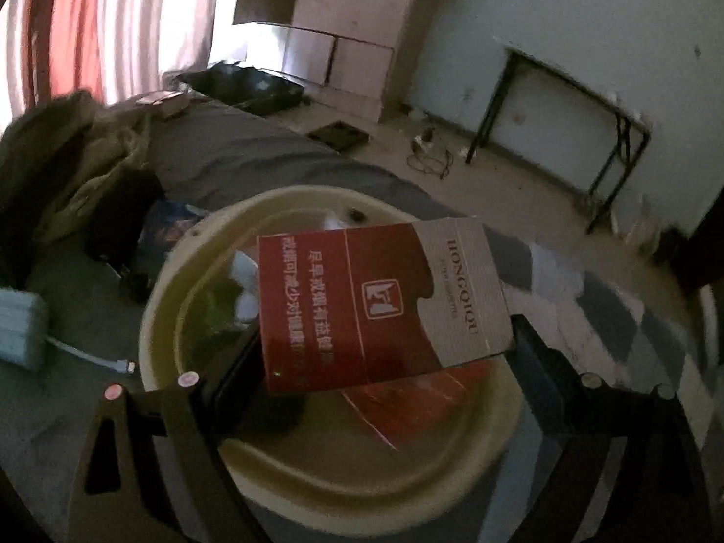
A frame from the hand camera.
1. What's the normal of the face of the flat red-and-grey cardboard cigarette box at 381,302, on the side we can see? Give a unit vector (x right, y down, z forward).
(0.08, -0.31, -0.95)
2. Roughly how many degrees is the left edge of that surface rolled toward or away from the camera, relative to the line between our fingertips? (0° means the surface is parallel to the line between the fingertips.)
7 degrees toward the camera
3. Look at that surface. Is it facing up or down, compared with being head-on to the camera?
up
